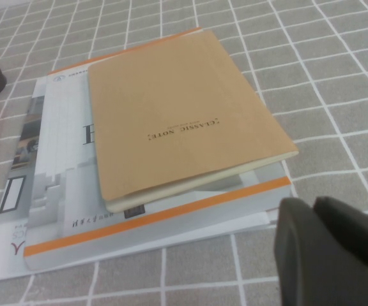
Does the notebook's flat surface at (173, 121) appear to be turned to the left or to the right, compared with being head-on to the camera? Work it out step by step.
Normal (right, down, forward): [-0.18, -0.75, -0.64]
Result: left
